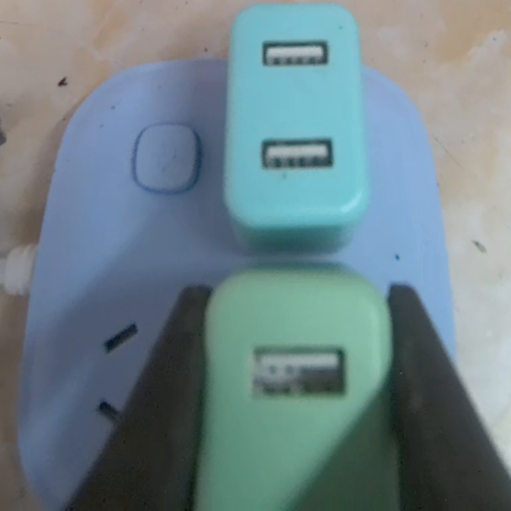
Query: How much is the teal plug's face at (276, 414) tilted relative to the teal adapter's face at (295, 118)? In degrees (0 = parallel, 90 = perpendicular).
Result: 8°
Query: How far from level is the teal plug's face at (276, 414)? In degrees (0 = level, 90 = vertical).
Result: 7°
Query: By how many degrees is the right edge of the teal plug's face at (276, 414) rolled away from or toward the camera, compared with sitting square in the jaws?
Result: 0°
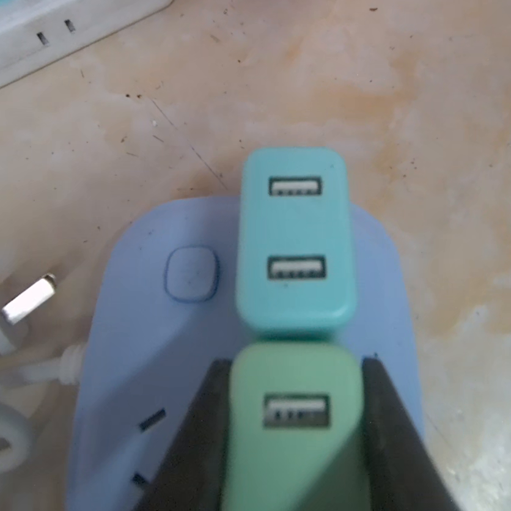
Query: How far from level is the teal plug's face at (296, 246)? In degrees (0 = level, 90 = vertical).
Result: 5°
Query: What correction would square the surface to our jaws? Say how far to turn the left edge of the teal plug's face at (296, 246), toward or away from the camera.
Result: Turn it 4° away from the camera
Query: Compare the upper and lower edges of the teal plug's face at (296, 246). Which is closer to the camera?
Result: Lower
